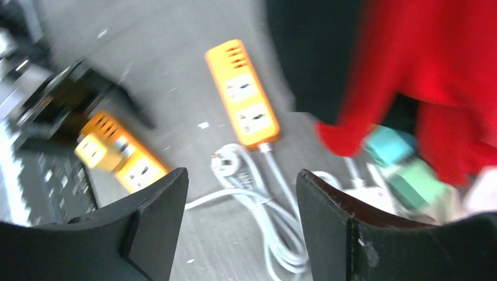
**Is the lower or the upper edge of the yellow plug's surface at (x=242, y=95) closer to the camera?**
lower

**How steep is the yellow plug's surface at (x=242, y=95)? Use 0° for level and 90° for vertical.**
2 degrees

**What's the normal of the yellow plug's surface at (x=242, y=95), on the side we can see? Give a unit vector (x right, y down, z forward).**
x=-0.19, y=-0.26, z=-0.95

